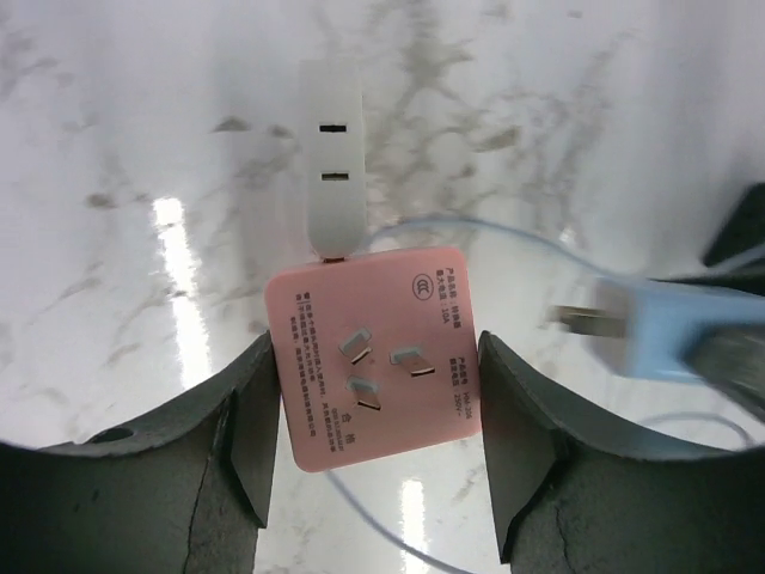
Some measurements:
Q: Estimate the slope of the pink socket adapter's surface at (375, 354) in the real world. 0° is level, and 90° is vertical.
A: 12 degrees
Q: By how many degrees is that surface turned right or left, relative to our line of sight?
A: right by 9 degrees
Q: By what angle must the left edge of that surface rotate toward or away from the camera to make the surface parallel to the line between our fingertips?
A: turn it away from the camera by 11 degrees
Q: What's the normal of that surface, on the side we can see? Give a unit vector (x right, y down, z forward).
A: [0.17, 0.05, -0.98]
